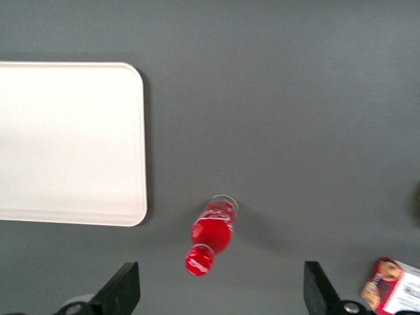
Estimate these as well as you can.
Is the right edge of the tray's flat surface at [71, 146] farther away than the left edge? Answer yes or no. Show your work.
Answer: Normal (right, down, forward): [-0.16, 0.12, -0.98]
Result: no
